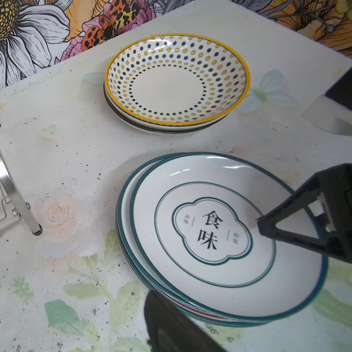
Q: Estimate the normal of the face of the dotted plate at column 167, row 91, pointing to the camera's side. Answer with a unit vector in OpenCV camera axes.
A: [0.29, -0.50, -0.82]
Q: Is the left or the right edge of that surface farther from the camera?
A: The right edge.
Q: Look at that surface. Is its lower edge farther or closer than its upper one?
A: Closer.
